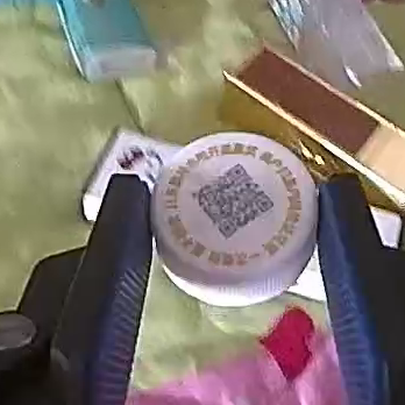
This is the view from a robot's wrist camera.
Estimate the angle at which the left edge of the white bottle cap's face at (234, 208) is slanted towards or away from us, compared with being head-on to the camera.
0°.
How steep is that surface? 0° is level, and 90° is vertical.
12°.
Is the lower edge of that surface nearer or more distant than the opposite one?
Nearer.
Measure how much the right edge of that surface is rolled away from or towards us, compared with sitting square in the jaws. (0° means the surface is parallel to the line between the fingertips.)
0°.
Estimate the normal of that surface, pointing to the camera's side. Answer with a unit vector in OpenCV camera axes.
(-0.03, -0.38, -0.92)
